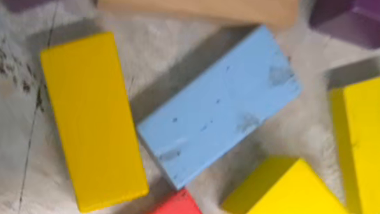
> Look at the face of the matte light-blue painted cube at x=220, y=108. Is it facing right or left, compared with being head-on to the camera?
Right.
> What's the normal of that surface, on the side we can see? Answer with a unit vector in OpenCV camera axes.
(0.26, -0.02, -0.97)
